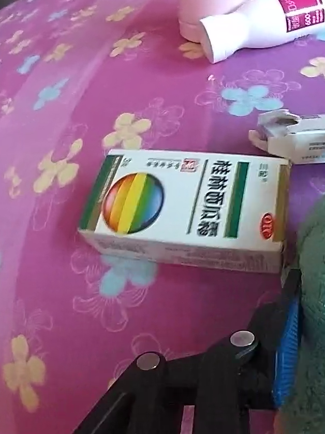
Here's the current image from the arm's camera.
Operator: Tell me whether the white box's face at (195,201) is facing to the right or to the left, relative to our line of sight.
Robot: To the left.
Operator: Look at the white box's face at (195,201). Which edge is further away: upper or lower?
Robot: The upper edge.
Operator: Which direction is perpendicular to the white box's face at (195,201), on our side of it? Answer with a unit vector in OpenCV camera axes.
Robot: (-0.31, -0.47, -0.83)
